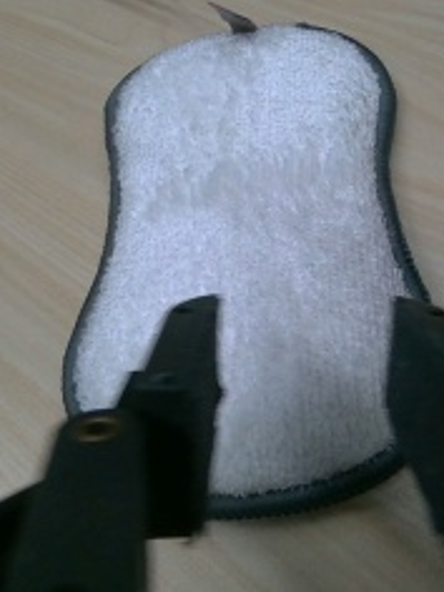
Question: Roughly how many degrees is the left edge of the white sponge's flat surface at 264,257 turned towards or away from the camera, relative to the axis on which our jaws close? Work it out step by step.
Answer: Normal (right, down, forward): [-0.19, -0.44, -0.88]
Line between the fingertips: [1.00, 0.01, -0.04]
Result: 9° away

